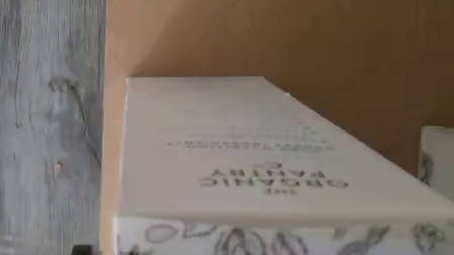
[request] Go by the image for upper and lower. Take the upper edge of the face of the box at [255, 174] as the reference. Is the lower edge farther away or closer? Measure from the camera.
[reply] Closer
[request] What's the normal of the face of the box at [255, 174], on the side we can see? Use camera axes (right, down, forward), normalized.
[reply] x=0.01, y=-0.98, z=-0.22
